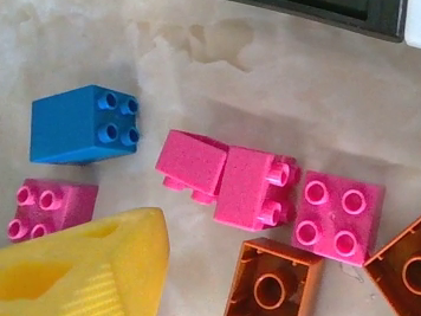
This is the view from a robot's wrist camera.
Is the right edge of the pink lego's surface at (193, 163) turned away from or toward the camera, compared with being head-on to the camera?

Toward.

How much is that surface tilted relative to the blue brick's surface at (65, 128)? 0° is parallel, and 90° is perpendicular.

2 degrees.

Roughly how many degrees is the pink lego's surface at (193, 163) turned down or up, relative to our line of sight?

Up by 5 degrees.

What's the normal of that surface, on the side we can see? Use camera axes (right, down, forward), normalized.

(-0.49, -0.08, -0.87)

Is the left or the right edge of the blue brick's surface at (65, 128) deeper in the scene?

Left.

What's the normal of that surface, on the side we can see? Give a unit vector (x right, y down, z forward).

(-0.50, -0.06, -0.86)

